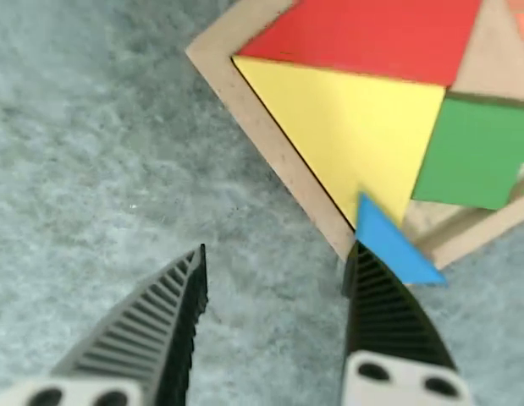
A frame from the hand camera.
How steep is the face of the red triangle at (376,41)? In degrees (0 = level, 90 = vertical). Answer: 1 degree
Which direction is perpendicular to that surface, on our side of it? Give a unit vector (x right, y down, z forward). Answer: [0.04, 0.42, -0.91]
